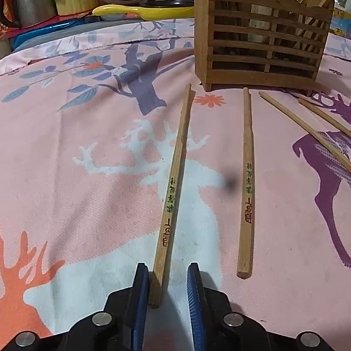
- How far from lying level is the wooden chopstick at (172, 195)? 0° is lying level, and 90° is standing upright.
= 0 degrees
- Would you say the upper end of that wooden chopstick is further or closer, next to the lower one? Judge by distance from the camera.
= Further
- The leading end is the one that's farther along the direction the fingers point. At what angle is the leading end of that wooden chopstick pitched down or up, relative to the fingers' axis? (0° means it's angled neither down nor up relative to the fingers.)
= Up by 39 degrees
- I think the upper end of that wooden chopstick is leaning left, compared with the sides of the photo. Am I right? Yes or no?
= No
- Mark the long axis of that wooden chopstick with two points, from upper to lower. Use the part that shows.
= (190, 83) and (154, 307)
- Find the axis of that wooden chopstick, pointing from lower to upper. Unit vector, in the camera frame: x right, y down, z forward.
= [0.12, -0.72, 0.68]
